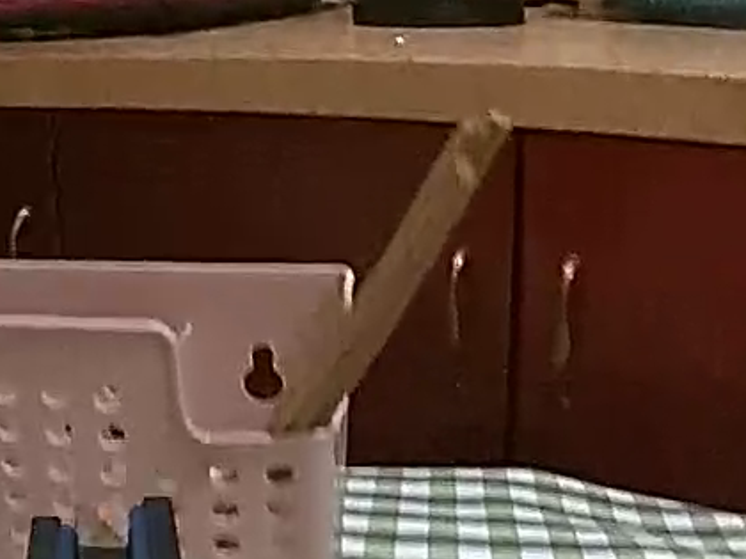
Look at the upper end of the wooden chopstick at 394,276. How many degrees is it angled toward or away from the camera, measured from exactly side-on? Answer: 45° toward the camera
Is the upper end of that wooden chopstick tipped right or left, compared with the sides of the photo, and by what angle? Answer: 33° right
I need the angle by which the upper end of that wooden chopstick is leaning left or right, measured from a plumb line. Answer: 26° right
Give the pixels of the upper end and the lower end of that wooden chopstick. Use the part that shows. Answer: 497,111 and 286,439
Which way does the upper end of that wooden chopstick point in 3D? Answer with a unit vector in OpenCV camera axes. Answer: (0.39, -0.61, -0.69)
